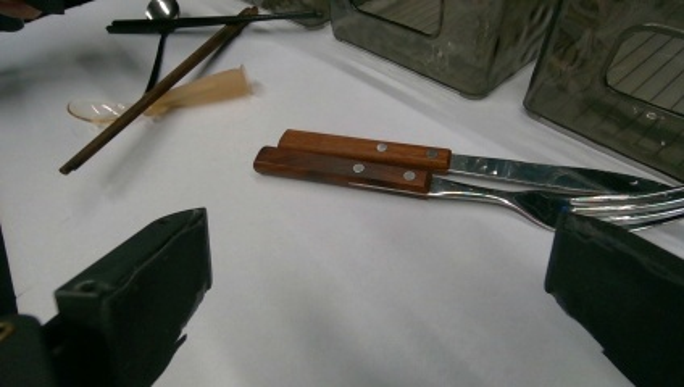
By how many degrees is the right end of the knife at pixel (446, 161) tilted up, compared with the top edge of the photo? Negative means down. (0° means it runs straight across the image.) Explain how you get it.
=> Ends: right (668, 193); left (279, 137)
Result: -8
